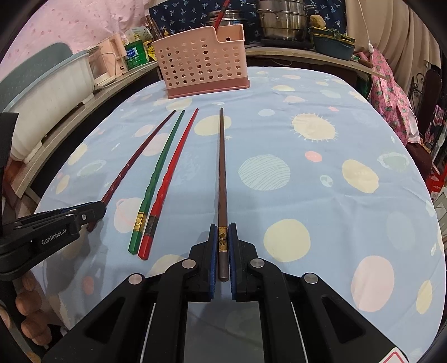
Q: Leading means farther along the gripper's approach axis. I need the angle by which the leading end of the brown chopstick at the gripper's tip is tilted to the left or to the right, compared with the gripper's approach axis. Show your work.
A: Ends: upper (221, 107); lower (223, 281)
Axis, lower to upper (right, down, forward): [-0.01, -0.73, 0.69]
Fingers: [0.00, -0.22, 0.98]
Result: 1° left
